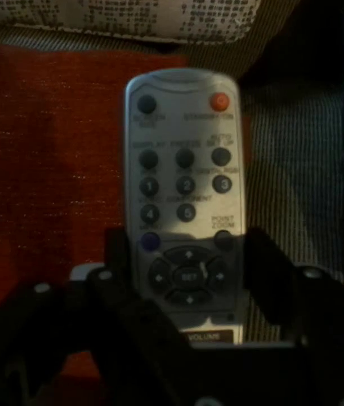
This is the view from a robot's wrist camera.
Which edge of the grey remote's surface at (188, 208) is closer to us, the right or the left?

The left edge.

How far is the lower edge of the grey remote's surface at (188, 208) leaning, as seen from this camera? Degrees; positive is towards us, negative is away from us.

0

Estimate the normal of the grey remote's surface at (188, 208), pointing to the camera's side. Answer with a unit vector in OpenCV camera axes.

(0.16, -0.02, -0.99)

